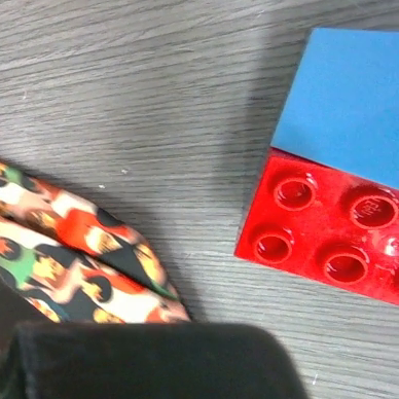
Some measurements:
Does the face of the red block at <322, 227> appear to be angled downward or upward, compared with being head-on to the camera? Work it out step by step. Normal (right, down, forward): [-0.18, 0.28, -0.94]
Result: down
